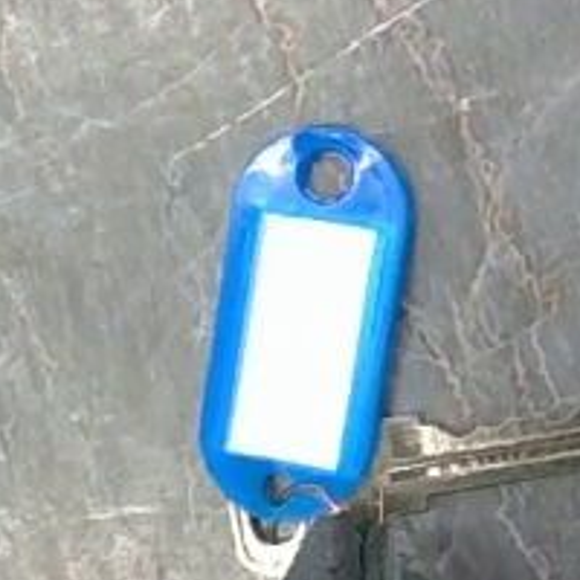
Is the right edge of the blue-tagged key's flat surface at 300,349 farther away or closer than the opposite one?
closer
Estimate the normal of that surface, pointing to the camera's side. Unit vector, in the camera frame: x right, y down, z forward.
[-0.19, -0.02, -0.98]
